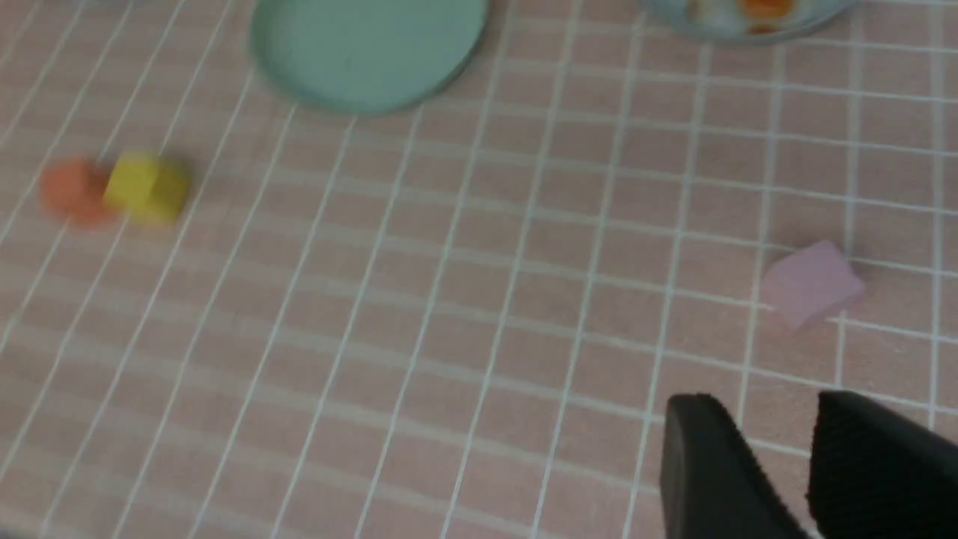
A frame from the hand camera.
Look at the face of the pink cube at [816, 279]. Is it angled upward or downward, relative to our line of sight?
Upward.

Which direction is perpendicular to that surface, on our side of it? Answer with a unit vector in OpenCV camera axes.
(-0.20, -0.37, -0.91)

